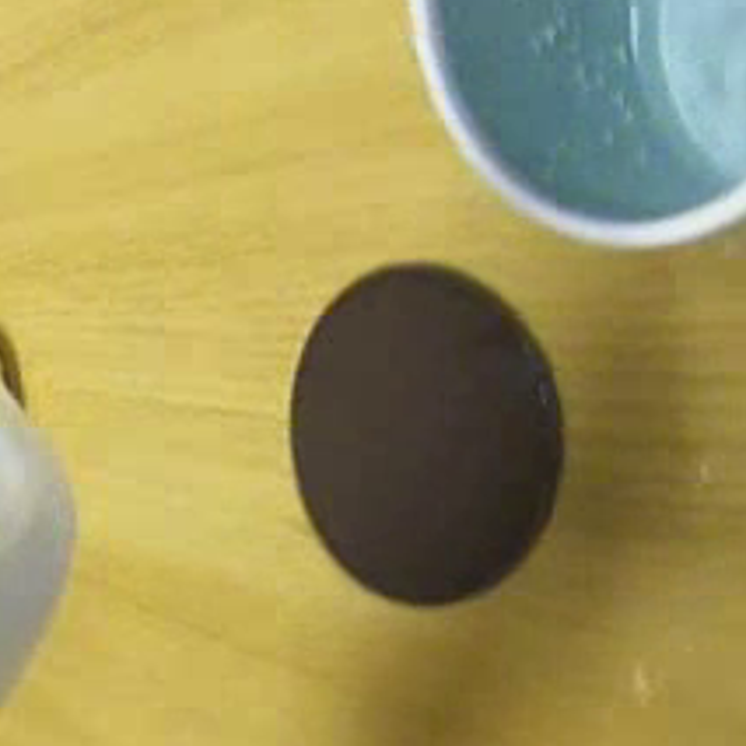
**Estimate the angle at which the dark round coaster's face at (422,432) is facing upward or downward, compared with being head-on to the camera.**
Downward by 6°.

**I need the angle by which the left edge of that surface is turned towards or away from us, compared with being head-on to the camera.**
Away from us by 35°.

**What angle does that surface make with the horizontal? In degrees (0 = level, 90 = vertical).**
4°.

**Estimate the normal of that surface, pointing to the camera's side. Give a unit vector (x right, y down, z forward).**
x=-0.61, y=0.05, z=-0.79

